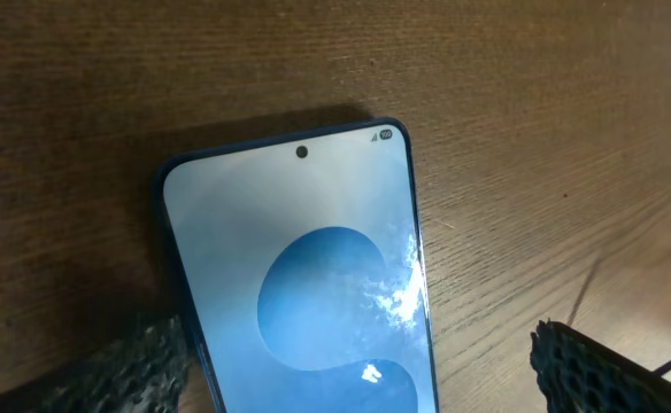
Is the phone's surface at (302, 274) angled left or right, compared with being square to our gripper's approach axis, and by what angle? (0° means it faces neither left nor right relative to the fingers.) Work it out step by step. Normal (right, down, forward): x=0.42, y=0.12, z=-0.90
Fingers: x=0.08, y=-0.44, z=0.90
Result: Right by 31°.
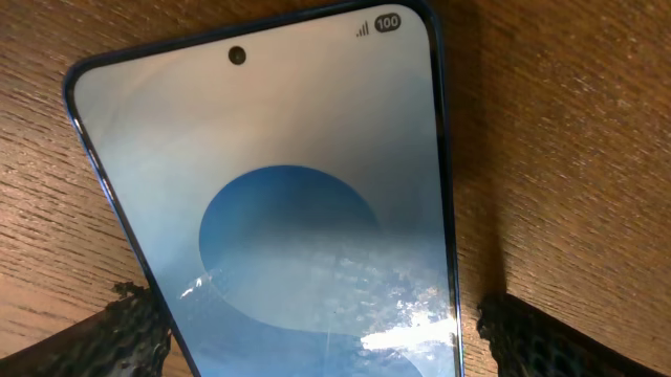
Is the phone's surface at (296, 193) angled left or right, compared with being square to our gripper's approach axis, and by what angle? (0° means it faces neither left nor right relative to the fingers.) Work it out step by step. Normal (right, down, forward): x=0.01, y=0.35, z=-0.94
Fingers: x=0.01, y=-0.44, z=0.90
Result: Right by 1°.
